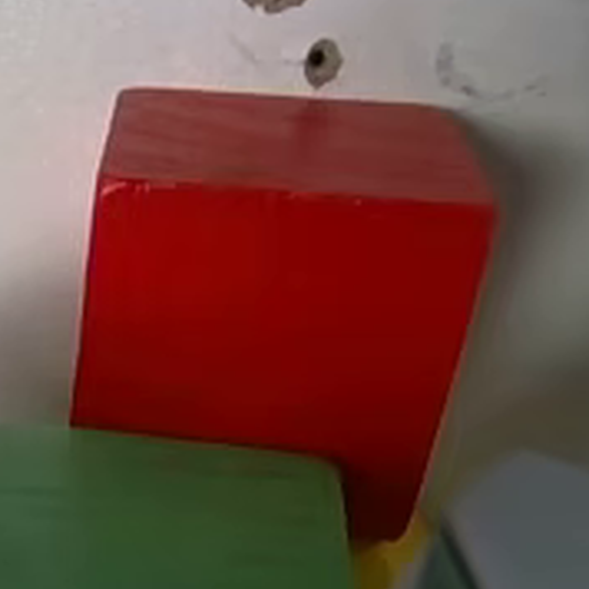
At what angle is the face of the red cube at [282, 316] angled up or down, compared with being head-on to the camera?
down by 19 degrees
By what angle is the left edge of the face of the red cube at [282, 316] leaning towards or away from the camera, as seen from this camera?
towards the camera by 3 degrees
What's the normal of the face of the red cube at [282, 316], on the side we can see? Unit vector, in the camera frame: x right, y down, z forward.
(0.05, 0.31, -0.95)
